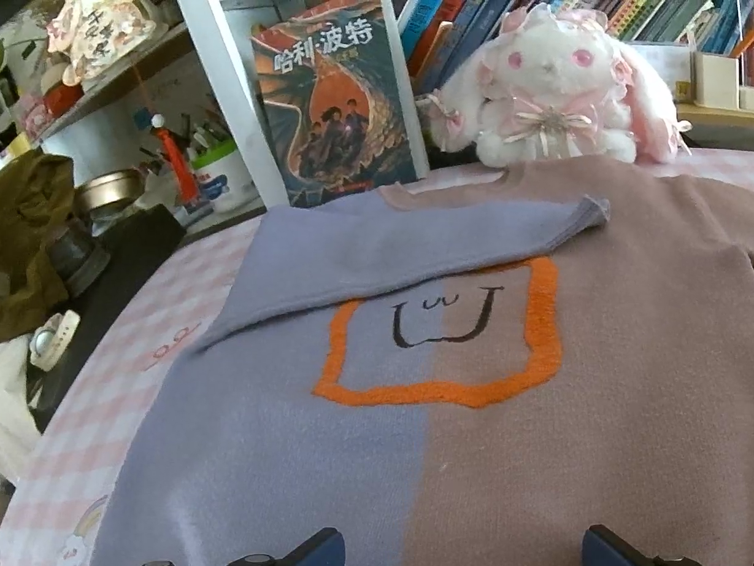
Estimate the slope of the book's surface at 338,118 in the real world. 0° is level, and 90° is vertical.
78°

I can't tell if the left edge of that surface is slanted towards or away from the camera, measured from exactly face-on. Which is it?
away from the camera

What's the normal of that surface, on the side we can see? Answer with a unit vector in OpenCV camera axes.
[-0.44, 0.37, -0.82]

